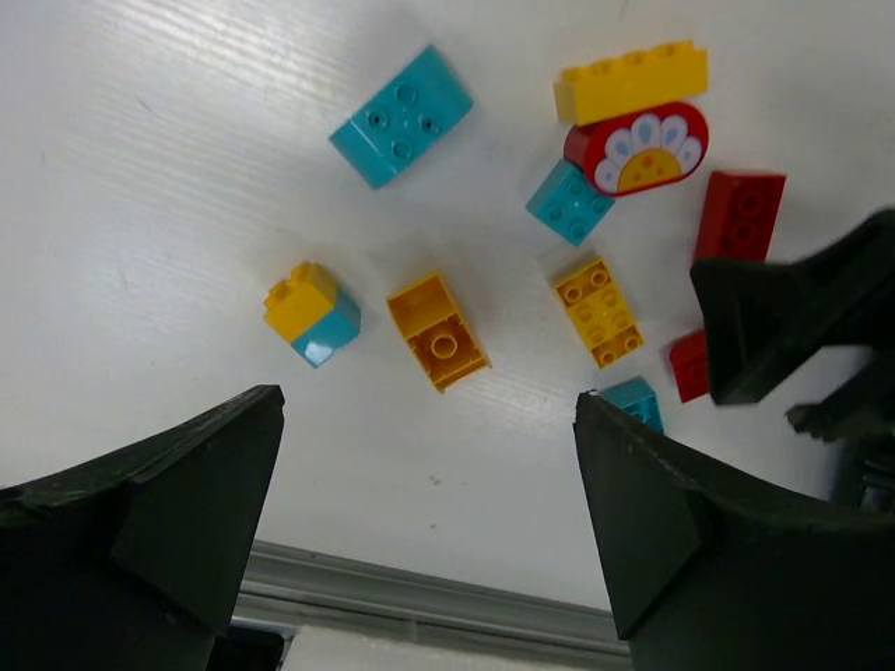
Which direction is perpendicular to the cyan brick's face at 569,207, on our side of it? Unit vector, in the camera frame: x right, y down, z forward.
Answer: [0.07, 0.44, -0.89]
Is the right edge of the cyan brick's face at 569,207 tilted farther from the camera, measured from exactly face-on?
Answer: yes
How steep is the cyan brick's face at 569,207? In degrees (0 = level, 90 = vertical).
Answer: 3 degrees
